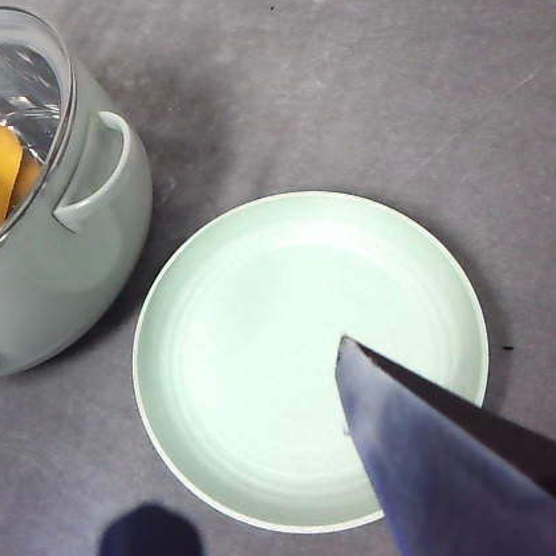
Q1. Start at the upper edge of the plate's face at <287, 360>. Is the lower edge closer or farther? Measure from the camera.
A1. Closer

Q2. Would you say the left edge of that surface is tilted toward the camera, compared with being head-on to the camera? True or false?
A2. False

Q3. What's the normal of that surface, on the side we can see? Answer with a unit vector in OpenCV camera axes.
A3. (-0.23, -0.38, -0.90)

